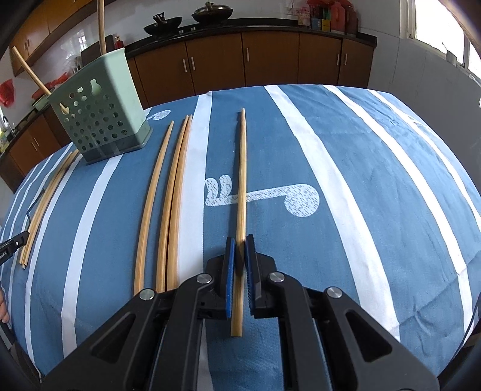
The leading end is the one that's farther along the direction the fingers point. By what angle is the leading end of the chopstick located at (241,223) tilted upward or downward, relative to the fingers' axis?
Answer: 38° up
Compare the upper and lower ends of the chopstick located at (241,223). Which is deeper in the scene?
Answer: Upper
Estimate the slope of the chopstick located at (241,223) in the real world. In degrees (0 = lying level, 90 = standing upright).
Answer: 0°
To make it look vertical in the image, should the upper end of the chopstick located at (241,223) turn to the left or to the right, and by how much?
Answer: Turn it 2° left
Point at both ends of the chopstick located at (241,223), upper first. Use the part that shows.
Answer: (244,108) and (237,336)
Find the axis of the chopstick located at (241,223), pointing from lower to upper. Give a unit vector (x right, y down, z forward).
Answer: [0.03, -0.79, 0.61]
